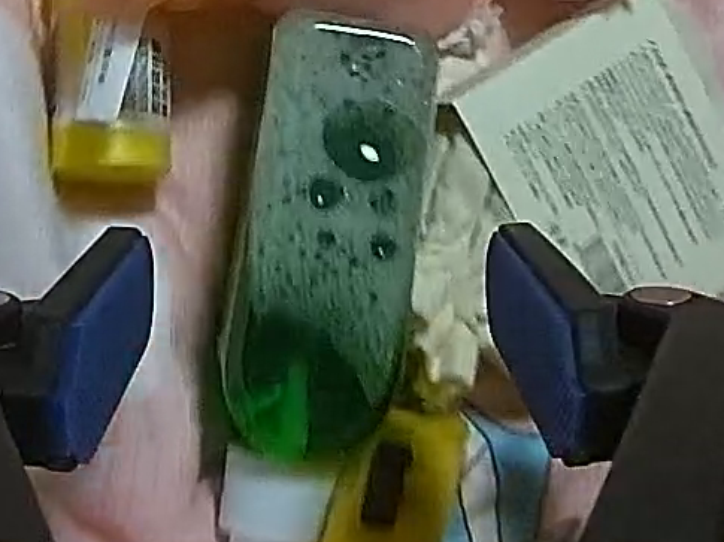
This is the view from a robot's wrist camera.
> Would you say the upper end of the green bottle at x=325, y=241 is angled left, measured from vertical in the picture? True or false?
false
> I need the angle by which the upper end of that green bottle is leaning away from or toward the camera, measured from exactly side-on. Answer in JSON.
{"direction": "away", "degrees": 5}
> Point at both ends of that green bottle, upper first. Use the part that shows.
x=356, y=20 and x=292, y=460
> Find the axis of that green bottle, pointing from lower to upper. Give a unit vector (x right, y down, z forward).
x=0.14, y=-0.99, z=0.06
